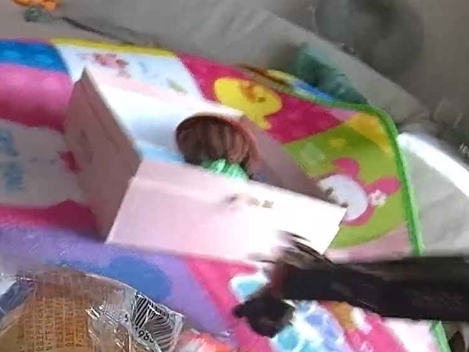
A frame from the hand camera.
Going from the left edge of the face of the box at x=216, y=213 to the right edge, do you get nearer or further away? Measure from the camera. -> further away
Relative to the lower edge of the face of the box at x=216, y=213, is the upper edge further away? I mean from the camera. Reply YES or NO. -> NO
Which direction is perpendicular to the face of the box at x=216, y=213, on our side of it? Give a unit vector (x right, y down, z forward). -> [0.45, 0.48, -0.75]
